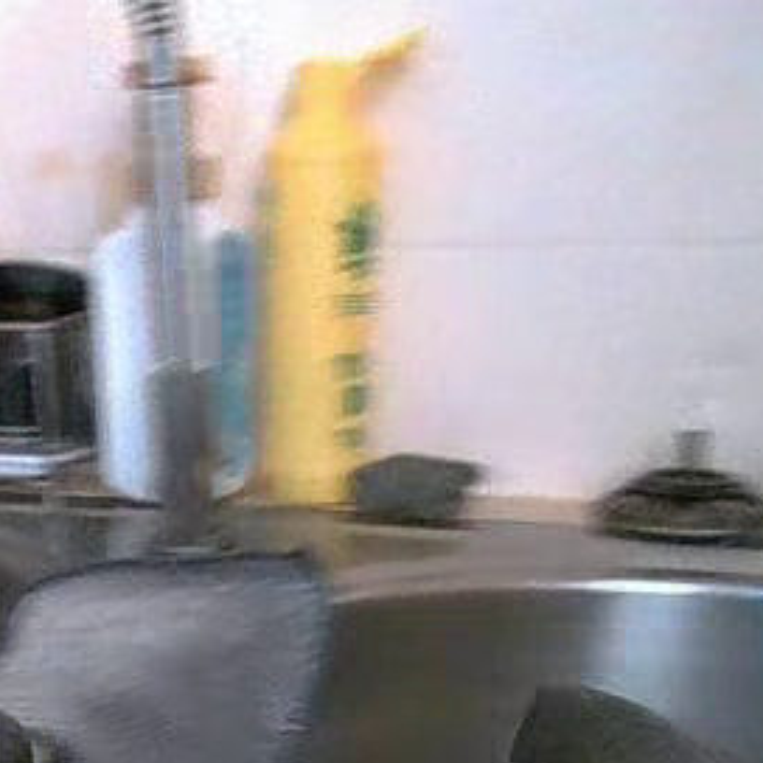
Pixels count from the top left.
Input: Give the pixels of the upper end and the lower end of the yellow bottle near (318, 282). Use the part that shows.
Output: (326, 30) and (310, 506)
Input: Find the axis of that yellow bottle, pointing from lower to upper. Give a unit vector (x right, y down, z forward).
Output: [0.03, -1.00, -0.05]
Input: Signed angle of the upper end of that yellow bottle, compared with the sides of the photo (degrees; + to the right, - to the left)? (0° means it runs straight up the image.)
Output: 2
